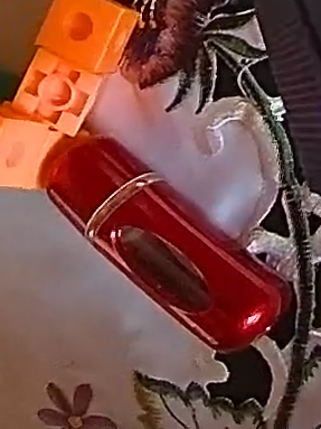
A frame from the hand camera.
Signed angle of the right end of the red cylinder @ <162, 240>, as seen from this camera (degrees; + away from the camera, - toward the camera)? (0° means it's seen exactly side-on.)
-17
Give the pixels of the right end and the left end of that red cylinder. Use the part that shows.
<267, 330> and <63, 143>
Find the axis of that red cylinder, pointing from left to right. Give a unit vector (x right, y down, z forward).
x=0.67, y=0.67, z=-0.31
